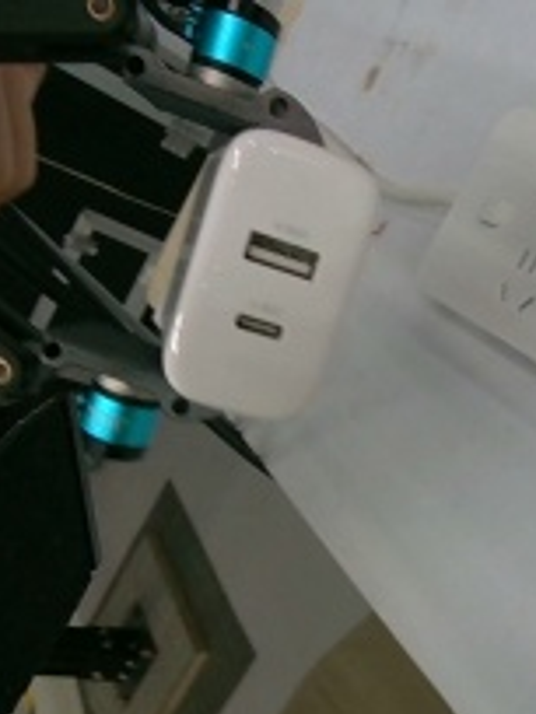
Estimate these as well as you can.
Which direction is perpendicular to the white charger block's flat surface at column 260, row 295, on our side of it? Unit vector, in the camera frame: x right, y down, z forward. (0.02, 0.18, -0.98)
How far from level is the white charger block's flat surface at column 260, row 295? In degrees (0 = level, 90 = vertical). 64°
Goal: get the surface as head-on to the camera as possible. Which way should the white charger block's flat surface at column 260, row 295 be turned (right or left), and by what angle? turn it 1° left
